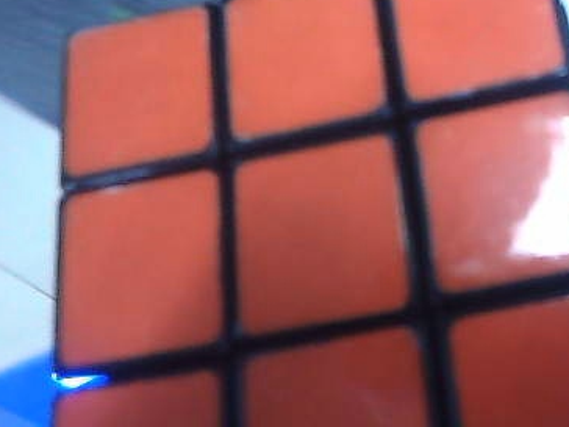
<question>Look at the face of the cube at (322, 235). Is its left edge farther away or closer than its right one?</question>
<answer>farther away</answer>
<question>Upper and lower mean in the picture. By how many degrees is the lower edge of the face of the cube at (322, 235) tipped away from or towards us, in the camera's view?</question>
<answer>4° towards</answer>
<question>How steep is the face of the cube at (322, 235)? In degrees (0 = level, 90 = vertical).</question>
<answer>23°</answer>
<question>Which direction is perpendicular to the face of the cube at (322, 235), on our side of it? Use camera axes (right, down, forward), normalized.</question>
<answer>(-0.27, -0.09, -0.96)</answer>
